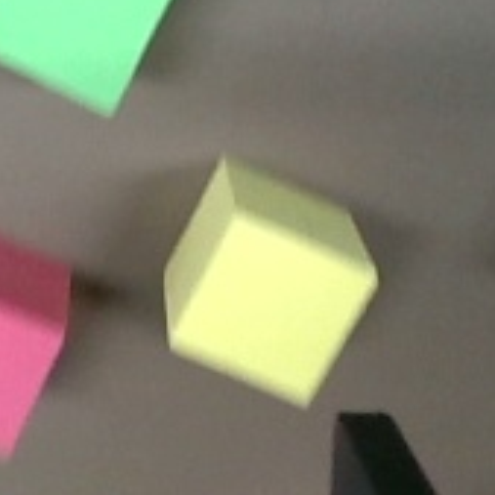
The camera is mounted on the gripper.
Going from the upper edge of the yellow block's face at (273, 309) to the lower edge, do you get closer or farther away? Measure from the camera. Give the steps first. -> Normal (right, down, forward): (0.10, 0.39, -0.91)
Result: Farther away.
